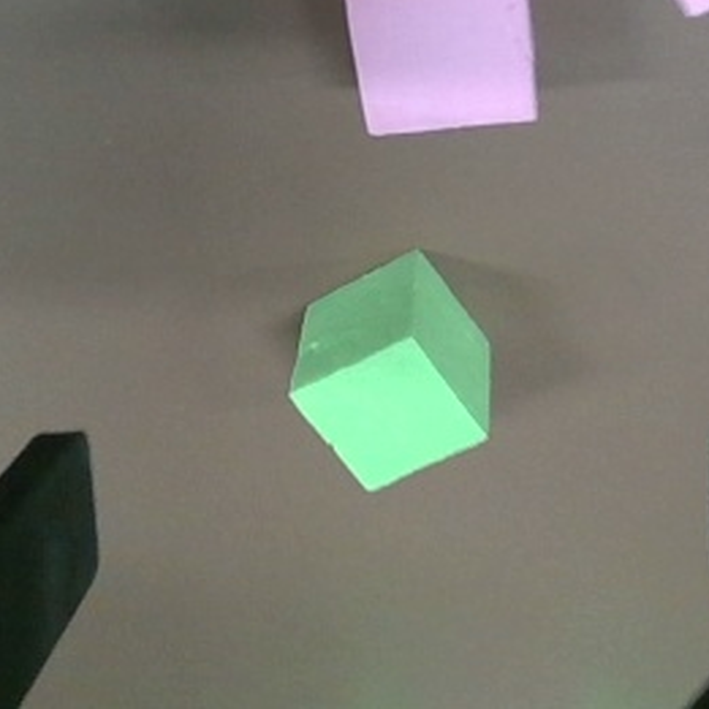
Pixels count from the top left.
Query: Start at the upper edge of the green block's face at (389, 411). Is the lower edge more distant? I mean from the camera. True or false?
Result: True.
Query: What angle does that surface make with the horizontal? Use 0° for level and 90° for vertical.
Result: 1°.
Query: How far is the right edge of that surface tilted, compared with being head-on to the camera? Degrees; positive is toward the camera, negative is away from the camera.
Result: 9
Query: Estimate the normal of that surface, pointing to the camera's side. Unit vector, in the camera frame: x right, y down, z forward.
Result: [-0.15, 0.62, -0.77]
